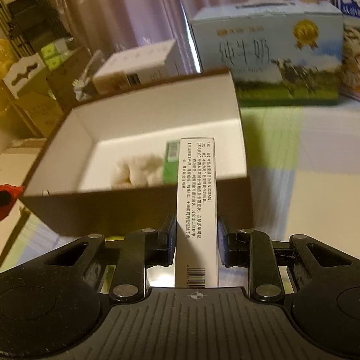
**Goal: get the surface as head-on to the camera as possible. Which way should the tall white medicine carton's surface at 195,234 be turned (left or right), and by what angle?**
turn it right by 4°

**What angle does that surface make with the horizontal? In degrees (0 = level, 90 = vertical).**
14°

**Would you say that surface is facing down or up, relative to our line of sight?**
up

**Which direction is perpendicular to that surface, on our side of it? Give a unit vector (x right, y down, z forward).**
(-0.13, -0.47, -0.87)

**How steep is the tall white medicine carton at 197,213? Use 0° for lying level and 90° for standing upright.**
10°

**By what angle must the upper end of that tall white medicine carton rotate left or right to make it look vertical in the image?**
0°

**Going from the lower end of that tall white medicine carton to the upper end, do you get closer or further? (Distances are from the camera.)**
further

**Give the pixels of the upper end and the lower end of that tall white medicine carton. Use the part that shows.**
198,137 and 197,288

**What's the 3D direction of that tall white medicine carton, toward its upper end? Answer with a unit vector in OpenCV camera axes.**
(0.04, -0.88, 0.48)

